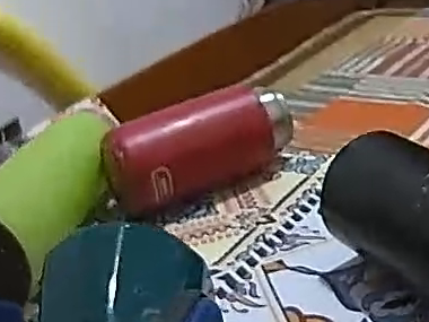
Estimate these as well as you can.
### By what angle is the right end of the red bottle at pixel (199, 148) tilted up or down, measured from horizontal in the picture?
22 degrees up

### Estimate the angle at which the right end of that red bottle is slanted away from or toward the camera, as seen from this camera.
19 degrees away from the camera

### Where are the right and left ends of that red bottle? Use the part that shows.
(290, 111) and (110, 185)

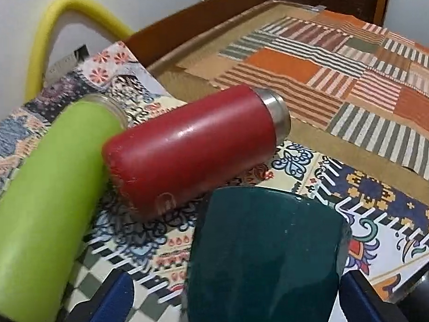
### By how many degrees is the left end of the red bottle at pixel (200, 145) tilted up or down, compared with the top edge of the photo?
27 degrees down

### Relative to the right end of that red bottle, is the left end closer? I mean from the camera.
Yes

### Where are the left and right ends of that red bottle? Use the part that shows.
(116, 191) and (286, 104)

